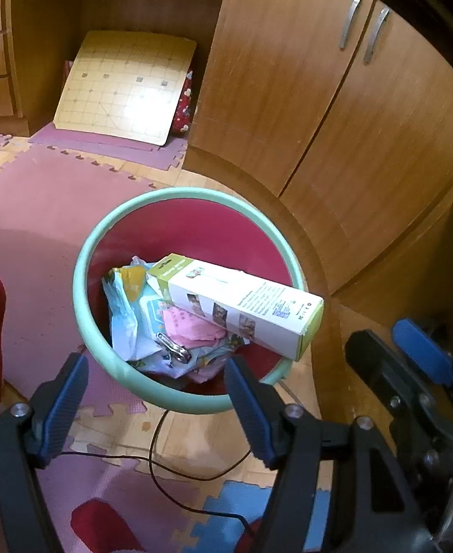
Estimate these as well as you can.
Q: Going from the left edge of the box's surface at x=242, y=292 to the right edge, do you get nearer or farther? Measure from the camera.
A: nearer
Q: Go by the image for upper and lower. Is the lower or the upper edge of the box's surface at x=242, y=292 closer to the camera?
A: the lower edge
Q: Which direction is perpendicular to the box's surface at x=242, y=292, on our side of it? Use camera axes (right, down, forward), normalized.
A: (-0.16, -0.80, -0.58)
